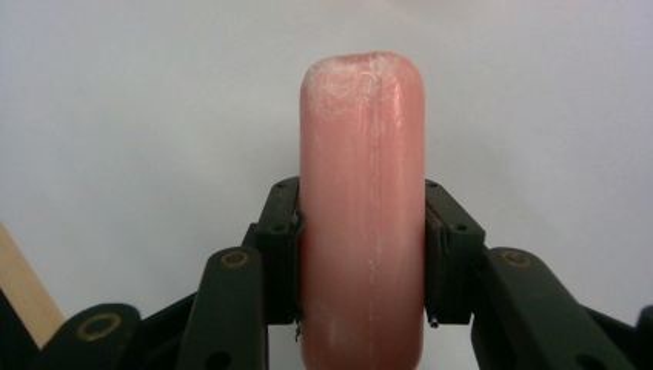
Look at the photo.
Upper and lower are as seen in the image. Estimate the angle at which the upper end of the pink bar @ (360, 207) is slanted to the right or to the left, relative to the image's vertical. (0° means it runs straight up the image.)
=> 0°.
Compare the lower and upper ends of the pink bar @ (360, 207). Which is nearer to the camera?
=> Upper.
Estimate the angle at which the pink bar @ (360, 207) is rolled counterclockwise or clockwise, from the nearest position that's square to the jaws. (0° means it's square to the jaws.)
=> CCW by 1°.
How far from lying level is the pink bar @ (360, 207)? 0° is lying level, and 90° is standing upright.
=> 15°.
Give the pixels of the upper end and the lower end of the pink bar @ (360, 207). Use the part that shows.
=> (359, 53) and (361, 369)
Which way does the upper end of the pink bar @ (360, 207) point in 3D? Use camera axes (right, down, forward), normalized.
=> [-0.02, -1.00, -0.09]
